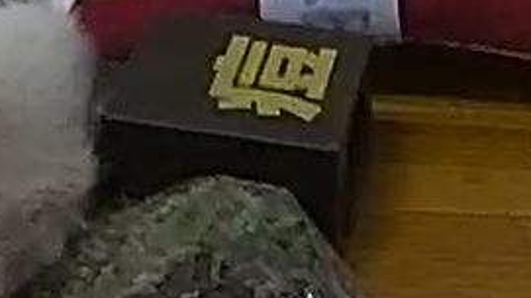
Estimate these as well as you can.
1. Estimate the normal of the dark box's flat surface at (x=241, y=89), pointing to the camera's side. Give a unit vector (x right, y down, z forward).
[0.01, -0.77, -0.64]
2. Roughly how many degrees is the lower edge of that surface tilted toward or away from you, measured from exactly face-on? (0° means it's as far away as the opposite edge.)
Toward by 52°.
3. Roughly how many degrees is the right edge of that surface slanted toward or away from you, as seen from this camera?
0°.
